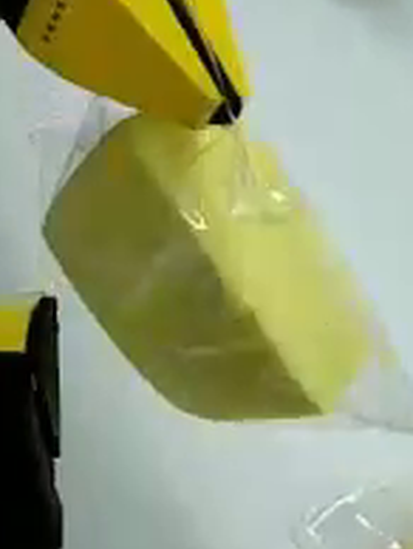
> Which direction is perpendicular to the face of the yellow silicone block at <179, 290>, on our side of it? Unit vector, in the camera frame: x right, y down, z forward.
(-0.61, 0.48, -0.63)
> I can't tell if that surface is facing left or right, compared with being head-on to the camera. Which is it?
Left.
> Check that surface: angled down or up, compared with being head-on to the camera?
Down.
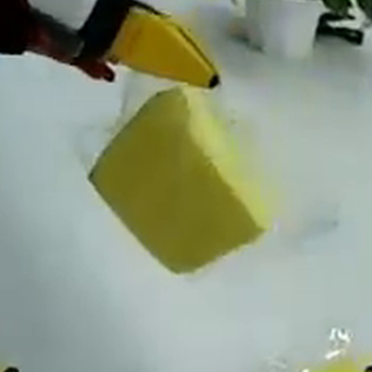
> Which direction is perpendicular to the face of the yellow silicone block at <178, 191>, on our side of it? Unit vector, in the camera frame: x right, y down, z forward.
(-0.37, 0.35, -0.86)
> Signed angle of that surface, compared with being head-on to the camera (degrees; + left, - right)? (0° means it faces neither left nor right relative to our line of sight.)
25
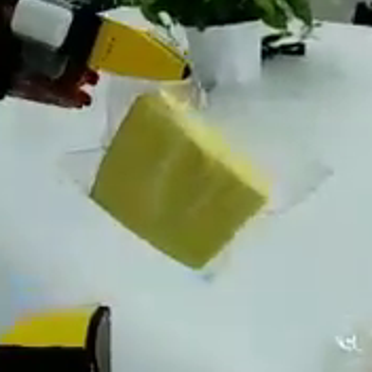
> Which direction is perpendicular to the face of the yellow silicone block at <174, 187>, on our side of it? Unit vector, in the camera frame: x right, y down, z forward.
(-0.27, 0.31, -0.91)
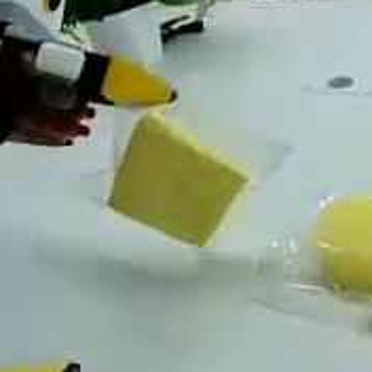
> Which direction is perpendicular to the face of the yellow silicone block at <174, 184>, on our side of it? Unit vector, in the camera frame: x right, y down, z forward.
(-0.14, 0.38, -0.91)
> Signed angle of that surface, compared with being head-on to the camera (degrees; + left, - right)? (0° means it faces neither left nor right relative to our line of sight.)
10
